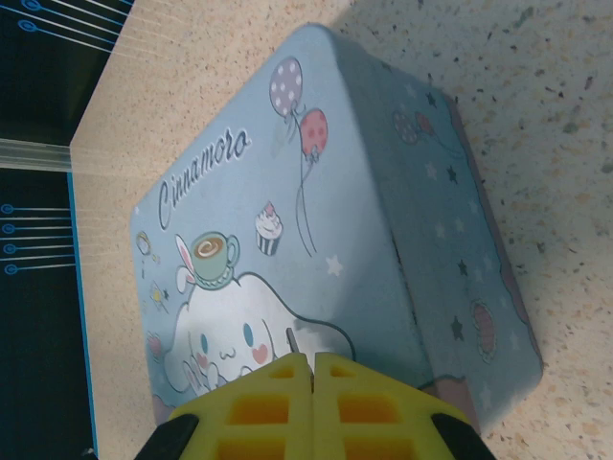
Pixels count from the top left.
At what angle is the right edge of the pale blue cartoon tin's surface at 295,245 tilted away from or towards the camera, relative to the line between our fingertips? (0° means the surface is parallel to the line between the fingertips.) 46 deg towards
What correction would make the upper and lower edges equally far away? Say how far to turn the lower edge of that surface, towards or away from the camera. turn it 3 deg towards the camera
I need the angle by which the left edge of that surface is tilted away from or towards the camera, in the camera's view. 48 deg away
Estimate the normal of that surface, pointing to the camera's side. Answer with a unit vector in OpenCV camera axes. [-0.73, 0.01, -0.69]
